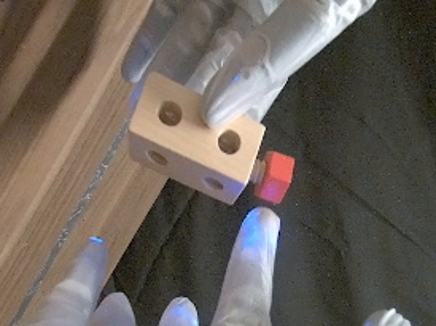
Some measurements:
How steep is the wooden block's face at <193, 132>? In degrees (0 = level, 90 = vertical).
85°
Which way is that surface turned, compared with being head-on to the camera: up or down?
up
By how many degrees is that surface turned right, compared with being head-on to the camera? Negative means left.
6
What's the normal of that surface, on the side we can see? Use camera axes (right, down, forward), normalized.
(0.16, -0.35, -0.92)
